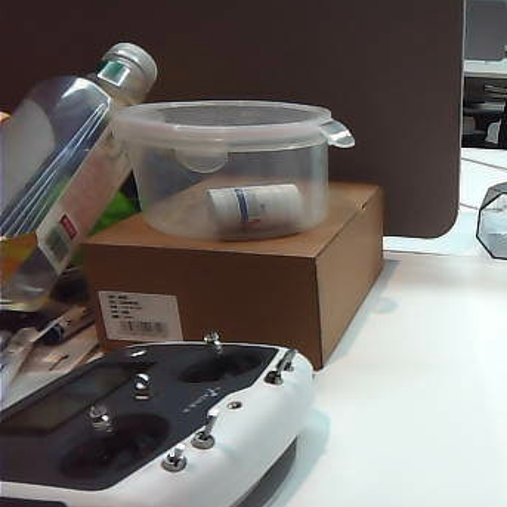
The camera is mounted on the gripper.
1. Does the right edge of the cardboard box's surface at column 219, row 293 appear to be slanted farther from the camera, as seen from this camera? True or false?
false
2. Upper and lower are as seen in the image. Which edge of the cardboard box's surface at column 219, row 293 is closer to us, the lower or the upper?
the upper edge
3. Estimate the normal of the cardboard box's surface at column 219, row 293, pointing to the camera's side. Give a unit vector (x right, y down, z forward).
x=-0.35, y=0.31, z=-0.88
